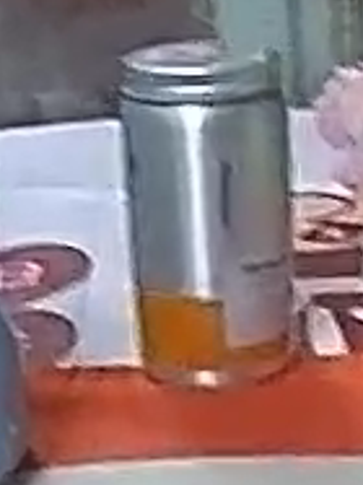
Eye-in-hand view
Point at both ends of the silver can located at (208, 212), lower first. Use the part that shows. (220, 386) and (196, 39)
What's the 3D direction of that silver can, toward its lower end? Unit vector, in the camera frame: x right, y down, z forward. (0.08, 0.97, 0.25)
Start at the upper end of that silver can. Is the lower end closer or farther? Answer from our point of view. Farther.
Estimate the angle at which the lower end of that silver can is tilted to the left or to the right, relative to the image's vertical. 4° to the right.
